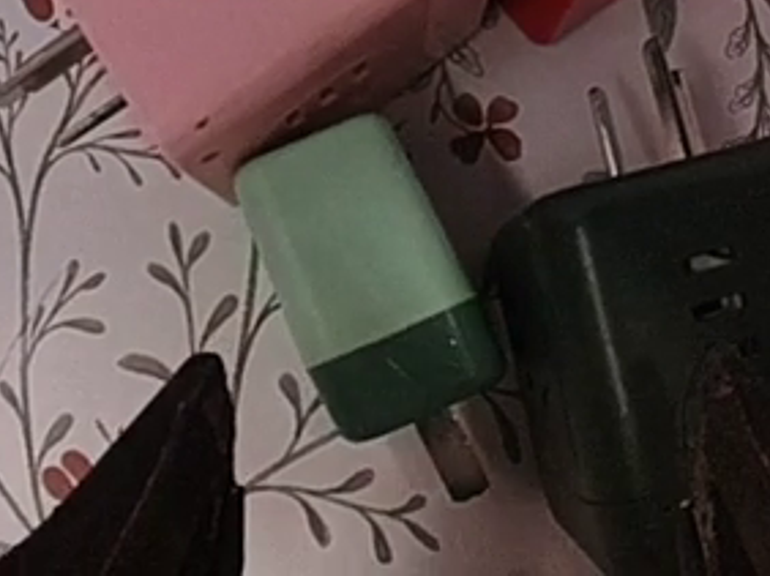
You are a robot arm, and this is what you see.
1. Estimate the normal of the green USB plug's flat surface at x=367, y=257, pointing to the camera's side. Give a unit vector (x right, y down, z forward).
[-0.06, -0.08, -0.99]
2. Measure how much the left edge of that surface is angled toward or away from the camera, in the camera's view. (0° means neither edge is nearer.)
away from the camera by 5°
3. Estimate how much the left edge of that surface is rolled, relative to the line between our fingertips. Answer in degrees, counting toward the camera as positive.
1
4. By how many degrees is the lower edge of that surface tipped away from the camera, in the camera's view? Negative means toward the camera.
-6
